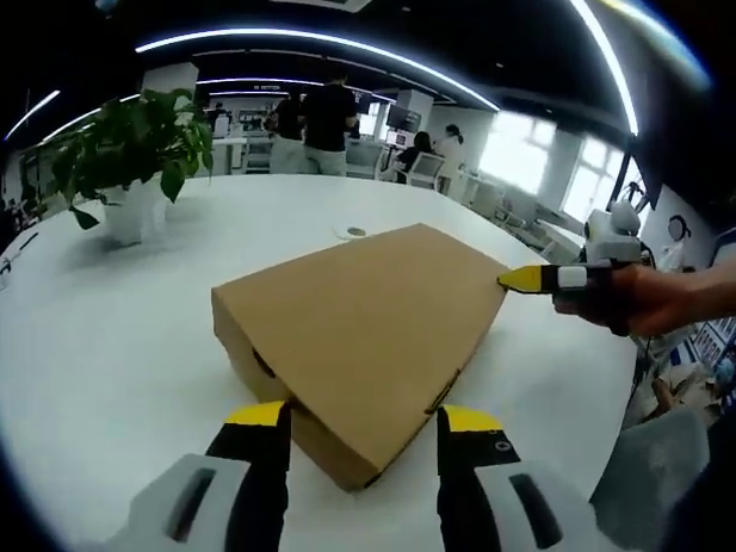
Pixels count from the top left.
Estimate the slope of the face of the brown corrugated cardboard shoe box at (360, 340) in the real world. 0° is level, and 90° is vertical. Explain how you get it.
Normal (right, down, forward): (0.16, -0.82, -0.55)
Up: (0.20, -0.83, -0.52)
Result: 3°.
